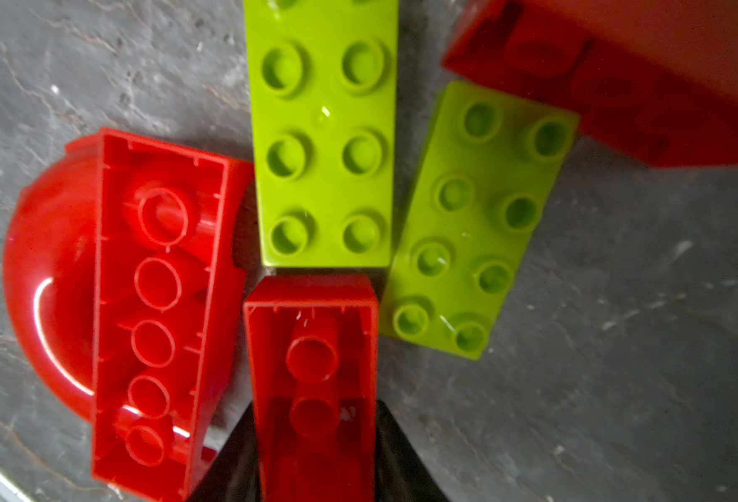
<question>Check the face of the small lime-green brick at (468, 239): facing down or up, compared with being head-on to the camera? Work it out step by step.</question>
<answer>Normal (right, down, forward): [0.09, 0.23, -0.97]
Result: down</answer>
